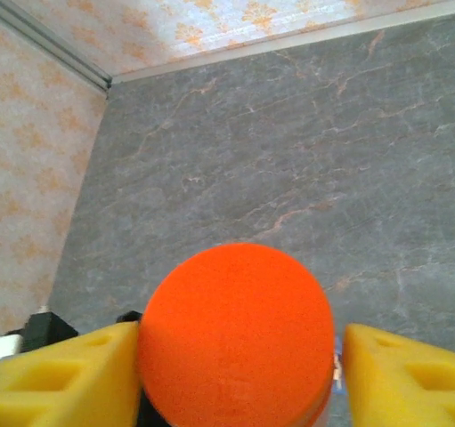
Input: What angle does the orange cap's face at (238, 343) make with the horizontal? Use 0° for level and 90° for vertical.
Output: 28°.
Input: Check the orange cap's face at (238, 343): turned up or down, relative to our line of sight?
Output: Up.
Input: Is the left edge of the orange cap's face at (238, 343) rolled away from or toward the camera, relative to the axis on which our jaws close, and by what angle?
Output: Away by 6°.
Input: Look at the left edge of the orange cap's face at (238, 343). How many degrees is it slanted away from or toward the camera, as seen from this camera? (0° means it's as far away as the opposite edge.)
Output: Away by 7°.
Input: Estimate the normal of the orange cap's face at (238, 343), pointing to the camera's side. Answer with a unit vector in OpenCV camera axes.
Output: (-0.14, -0.58, -0.80)
